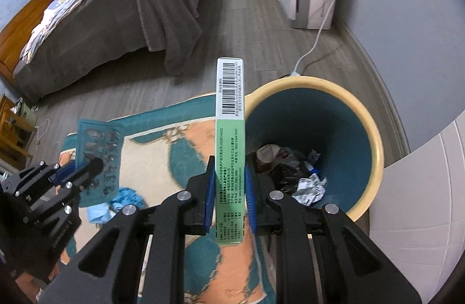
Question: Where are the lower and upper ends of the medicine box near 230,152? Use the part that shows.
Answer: 231,246 and 229,57

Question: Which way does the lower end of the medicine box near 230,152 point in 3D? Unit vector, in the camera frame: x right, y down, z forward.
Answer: x=0.01, y=1.00, z=-0.01

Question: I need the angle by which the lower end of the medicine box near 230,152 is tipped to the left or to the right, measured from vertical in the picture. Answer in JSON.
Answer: {"direction": "right", "degrees": 1}

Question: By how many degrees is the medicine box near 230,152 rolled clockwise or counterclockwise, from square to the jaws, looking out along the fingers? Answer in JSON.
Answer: {"direction": "CCW", "degrees": 1}

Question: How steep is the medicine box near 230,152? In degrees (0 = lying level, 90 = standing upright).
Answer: 19°

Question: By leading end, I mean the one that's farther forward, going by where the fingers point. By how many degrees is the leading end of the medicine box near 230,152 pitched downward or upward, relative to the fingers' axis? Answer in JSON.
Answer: {"direction": "up", "degrees": 64}

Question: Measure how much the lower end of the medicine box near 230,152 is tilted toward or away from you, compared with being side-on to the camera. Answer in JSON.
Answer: {"direction": "toward", "degrees": 1}

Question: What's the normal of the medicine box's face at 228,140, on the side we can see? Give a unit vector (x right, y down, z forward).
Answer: x=0.11, y=-0.01, z=-0.99

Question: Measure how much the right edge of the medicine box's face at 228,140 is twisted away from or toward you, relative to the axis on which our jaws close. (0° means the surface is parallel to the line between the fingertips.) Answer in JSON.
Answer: {"direction": "away", "degrees": 5}

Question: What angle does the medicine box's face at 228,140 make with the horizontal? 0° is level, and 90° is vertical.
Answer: 23°

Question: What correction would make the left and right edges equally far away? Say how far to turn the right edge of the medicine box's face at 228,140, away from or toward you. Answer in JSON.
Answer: {"turn": "toward", "degrees": 5}

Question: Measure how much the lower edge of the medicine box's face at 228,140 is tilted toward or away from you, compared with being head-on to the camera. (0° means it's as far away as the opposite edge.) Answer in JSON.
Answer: {"direction": "toward", "degrees": 4}

